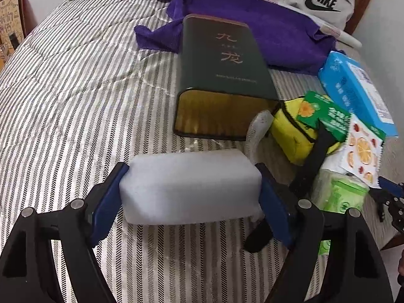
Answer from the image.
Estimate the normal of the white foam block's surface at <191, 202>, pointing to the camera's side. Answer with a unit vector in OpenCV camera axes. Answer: [0.11, 0.37, -0.92]
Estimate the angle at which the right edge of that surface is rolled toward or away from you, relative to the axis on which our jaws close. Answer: away by 2°
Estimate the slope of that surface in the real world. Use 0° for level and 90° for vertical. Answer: 46°
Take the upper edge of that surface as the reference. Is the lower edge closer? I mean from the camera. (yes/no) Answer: no
